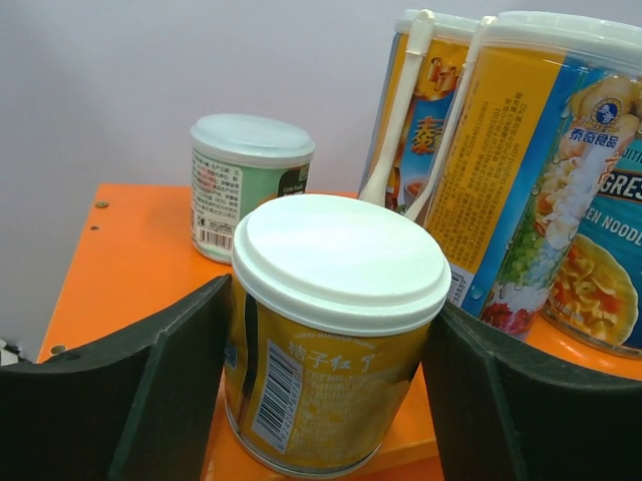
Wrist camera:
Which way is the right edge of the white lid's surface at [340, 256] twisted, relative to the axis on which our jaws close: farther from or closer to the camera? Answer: farther from the camera
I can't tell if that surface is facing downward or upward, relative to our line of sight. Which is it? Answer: upward
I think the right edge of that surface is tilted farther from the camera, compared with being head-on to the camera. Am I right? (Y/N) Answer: Y
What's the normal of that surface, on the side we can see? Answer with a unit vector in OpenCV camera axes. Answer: [0.17, -0.87, -0.46]
